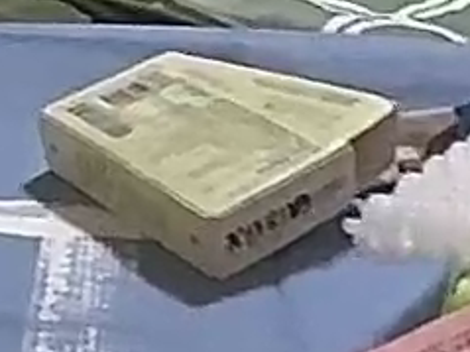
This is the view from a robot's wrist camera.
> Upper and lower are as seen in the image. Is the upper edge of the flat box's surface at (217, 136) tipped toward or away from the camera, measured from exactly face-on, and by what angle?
Away by 58°.
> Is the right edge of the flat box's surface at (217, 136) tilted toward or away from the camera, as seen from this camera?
Toward.
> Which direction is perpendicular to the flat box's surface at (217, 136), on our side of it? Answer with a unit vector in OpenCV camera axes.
(-0.08, -0.82, -0.56)
